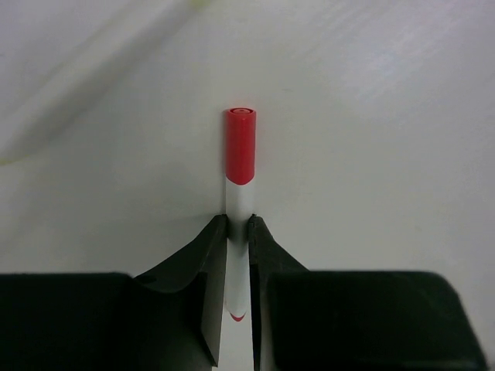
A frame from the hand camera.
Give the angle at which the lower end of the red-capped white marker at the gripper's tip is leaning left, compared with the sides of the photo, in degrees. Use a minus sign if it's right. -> 1
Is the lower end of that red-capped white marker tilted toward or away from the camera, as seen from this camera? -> away from the camera
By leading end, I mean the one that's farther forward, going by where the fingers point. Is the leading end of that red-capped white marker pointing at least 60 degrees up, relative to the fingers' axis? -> yes
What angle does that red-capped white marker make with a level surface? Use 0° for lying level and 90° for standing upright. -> 1 degree
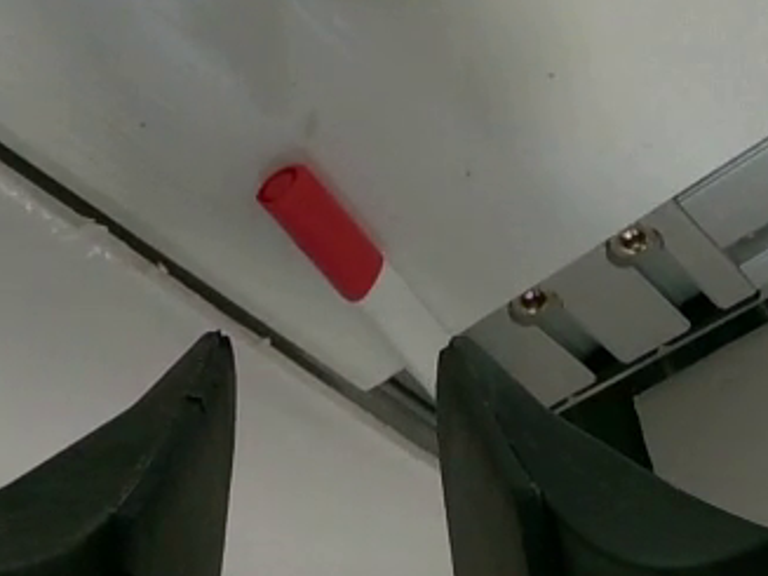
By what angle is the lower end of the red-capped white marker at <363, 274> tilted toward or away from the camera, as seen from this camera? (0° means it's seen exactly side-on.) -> away from the camera by 43 degrees
